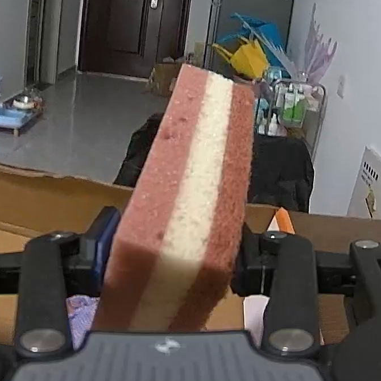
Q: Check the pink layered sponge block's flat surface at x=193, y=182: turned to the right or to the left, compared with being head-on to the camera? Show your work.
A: Normal (right, down, forward): x=0.26, y=-0.68, z=-0.69
Result: right
